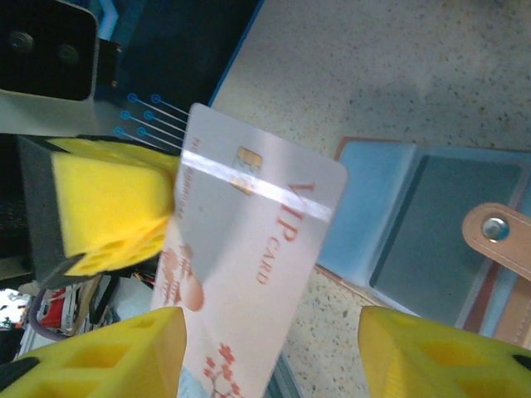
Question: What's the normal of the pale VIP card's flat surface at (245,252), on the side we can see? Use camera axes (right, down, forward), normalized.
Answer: x=-0.55, y=0.07, z=-0.83

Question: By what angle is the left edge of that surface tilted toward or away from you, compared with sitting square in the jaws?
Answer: away from me by 33 degrees

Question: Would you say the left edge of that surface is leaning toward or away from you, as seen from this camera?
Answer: away from me

